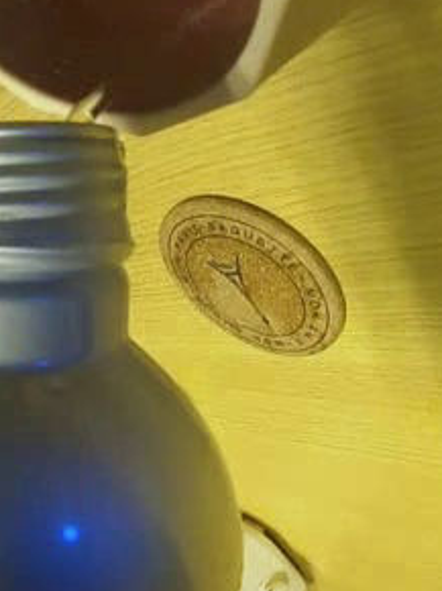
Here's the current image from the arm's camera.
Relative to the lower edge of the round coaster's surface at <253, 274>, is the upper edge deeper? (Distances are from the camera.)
No
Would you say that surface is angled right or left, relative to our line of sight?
Left
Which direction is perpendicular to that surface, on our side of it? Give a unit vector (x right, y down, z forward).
(-0.47, 0.68, -0.57)
